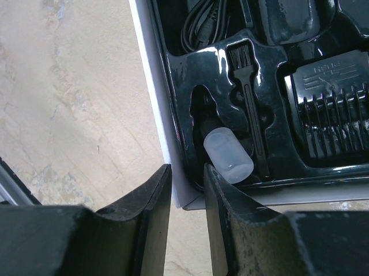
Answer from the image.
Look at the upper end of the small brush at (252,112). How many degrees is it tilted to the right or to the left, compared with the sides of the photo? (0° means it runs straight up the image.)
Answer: left by 12°
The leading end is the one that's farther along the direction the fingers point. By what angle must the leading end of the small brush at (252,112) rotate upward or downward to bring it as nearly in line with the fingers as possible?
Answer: turn it down by 39°
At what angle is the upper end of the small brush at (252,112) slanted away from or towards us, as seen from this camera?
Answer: away by 4°
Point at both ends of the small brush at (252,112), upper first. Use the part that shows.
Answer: (238,46) and (265,176)
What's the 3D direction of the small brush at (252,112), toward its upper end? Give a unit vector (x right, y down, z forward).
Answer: [-0.20, -0.98, 0.02]
